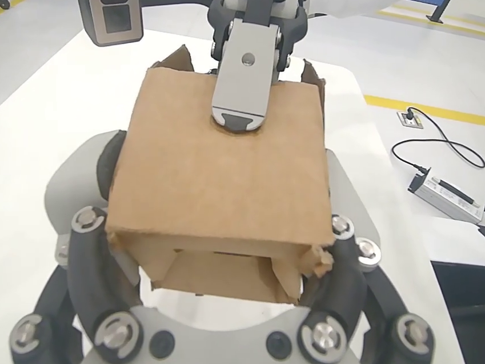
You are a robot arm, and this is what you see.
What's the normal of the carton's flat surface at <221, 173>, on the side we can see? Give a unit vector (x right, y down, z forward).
(0.05, -0.45, -0.89)
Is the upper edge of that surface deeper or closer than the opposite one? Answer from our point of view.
deeper
